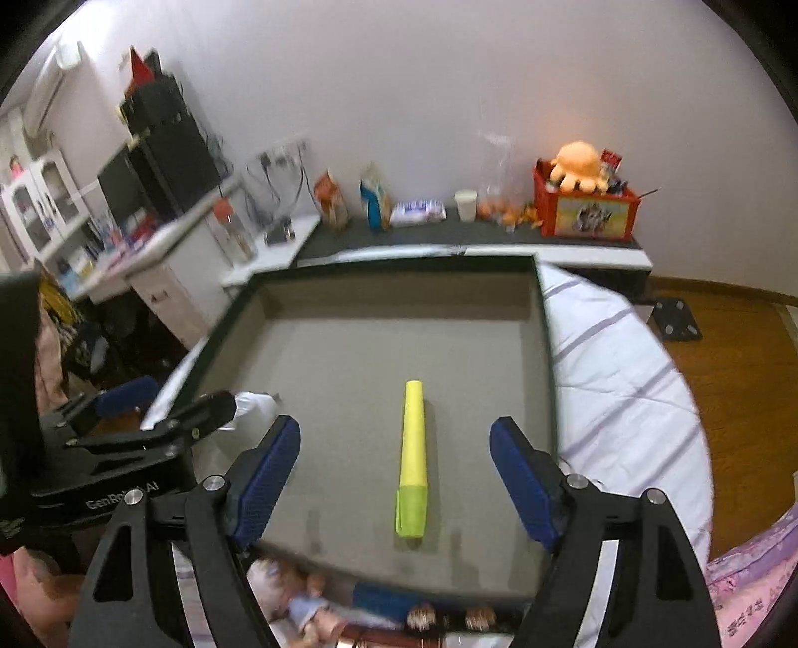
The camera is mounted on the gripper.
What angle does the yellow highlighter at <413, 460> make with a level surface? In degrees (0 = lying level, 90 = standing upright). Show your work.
Ends: upper <414, 380>; lower <411, 540>
Axis, lower to upper (right, down, forward): (0.04, -0.63, 0.78)
Up: (-0.20, -0.67, -0.71)
Result: 8°
